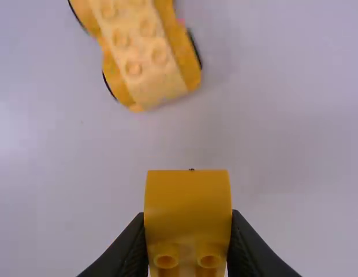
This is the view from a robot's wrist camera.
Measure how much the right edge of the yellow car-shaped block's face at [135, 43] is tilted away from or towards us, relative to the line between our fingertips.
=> 1° towards us.
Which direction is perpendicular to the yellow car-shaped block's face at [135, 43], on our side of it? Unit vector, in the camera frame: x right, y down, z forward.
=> x=-0.06, y=0.19, z=-0.98
